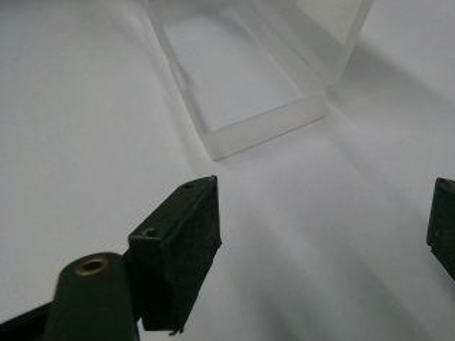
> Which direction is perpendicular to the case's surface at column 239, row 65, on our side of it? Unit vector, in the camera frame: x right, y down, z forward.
[-0.26, -0.60, -0.76]
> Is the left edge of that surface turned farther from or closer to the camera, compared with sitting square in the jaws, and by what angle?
Farther by 6°.
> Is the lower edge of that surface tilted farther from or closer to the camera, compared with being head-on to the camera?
Closer.
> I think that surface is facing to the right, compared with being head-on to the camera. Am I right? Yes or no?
No.
